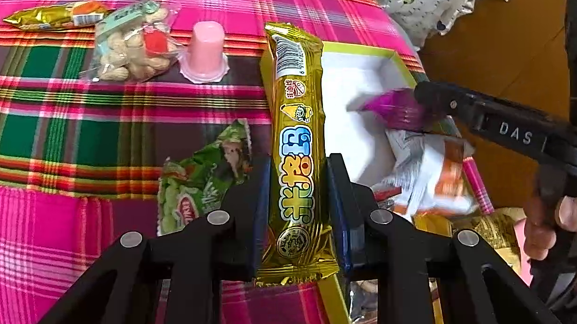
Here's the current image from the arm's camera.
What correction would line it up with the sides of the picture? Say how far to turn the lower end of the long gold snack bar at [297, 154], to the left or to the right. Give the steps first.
Ends: lower [297, 284]; upper [298, 22]
Result: 0 deg

